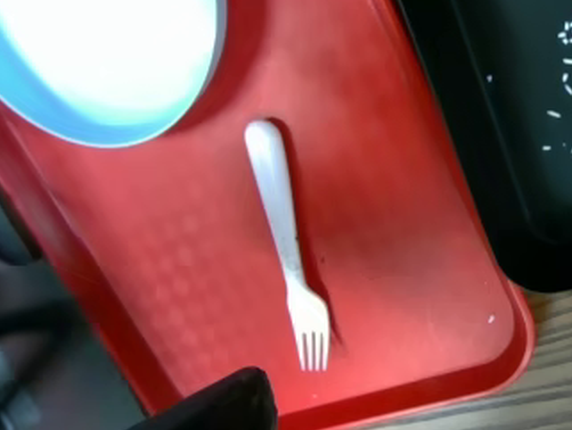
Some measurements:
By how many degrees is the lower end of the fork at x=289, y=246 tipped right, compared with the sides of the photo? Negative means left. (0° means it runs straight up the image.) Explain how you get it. Ends: lower x=321, y=370; upper x=257, y=121
Result: 14
